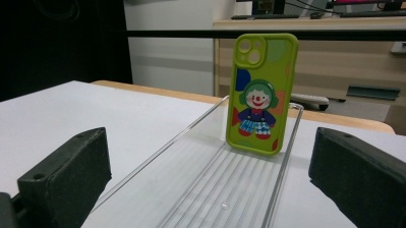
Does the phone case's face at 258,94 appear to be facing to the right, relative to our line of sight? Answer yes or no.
No
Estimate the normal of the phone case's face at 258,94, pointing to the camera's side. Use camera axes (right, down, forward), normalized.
(-0.44, 0.20, -0.88)
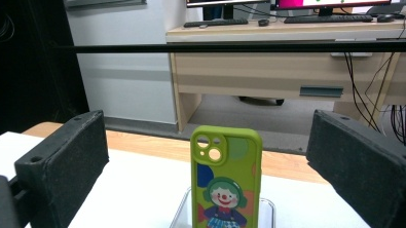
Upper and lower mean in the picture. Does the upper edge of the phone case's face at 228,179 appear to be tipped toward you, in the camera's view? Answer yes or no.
Yes
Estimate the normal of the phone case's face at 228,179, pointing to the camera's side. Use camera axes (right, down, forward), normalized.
(-0.27, 0.27, -0.93)
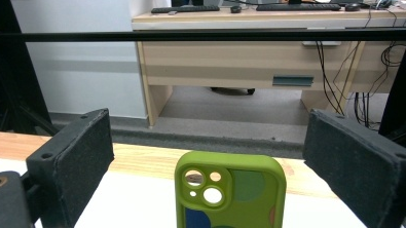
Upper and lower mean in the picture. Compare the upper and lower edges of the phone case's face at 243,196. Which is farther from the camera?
Lower
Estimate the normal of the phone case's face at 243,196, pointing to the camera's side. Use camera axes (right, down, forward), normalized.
(-0.10, 0.30, -0.95)
